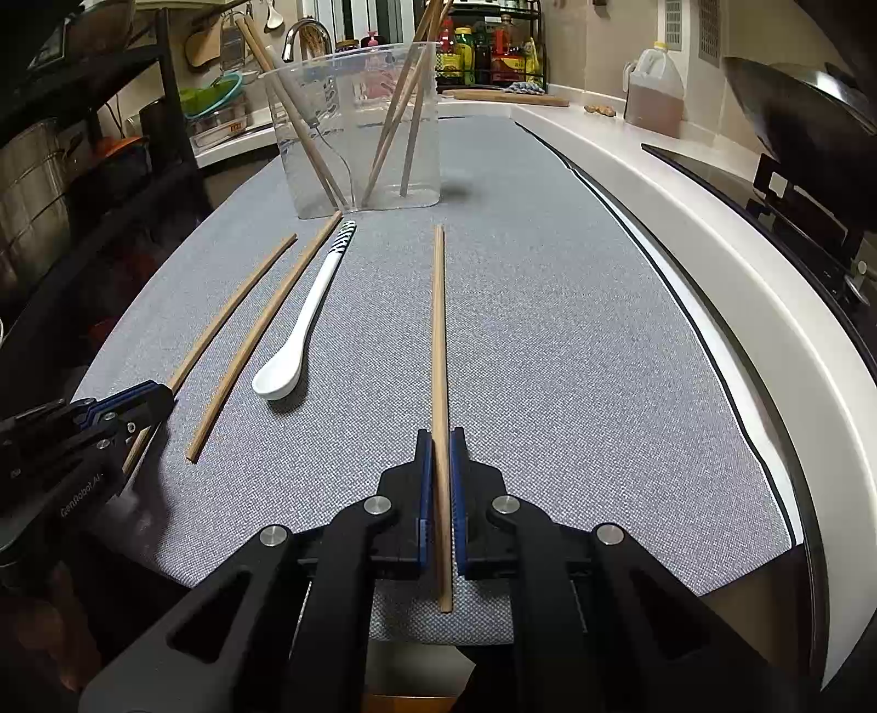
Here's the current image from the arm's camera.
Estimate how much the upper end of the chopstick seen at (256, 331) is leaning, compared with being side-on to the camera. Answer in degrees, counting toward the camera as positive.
-41
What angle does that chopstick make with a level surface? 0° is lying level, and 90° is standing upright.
0°
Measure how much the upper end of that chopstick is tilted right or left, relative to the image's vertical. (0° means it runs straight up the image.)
31° right
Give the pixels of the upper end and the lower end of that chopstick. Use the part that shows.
(341, 212) and (191, 461)
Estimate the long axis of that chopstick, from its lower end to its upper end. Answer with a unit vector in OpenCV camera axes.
(0.12, -0.75, 0.65)
